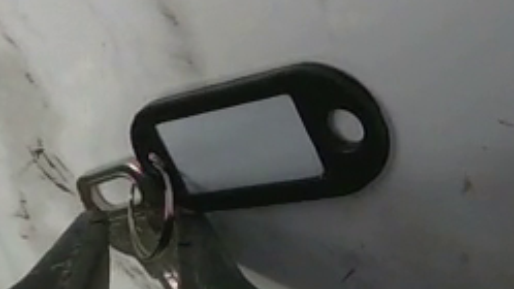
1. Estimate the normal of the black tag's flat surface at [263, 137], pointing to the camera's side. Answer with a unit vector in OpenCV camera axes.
(-0.50, 0.47, -0.72)
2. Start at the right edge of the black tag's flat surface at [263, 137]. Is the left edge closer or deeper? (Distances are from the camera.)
deeper
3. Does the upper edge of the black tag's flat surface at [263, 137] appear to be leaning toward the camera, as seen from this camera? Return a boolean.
true
